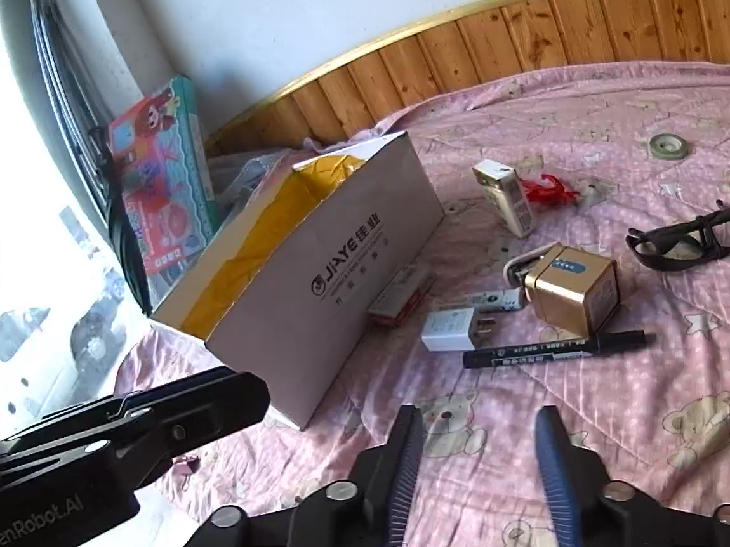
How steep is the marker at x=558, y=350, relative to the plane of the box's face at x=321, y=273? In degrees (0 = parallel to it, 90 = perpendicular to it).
74°
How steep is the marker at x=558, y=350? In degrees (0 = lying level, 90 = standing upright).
1°
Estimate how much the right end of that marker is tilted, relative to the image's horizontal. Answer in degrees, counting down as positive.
-7
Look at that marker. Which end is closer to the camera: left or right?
right
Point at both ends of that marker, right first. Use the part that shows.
x=653, y=337 and x=462, y=361
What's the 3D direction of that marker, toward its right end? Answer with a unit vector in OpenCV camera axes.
x=0.81, y=-0.19, z=-0.56
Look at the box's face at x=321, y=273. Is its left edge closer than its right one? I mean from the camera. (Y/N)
Y
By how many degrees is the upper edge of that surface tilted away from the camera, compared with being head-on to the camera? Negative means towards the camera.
0
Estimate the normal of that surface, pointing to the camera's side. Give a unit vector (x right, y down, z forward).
x=0.68, y=0.01, z=-0.73
